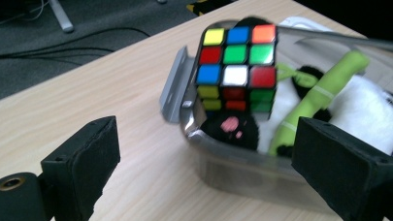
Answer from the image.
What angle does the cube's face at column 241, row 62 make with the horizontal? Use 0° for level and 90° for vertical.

19 degrees

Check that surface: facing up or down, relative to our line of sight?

up

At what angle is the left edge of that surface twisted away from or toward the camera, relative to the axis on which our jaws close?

away from the camera by 14 degrees

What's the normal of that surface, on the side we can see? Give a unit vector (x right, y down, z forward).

x=-0.21, y=-0.41, z=-0.89

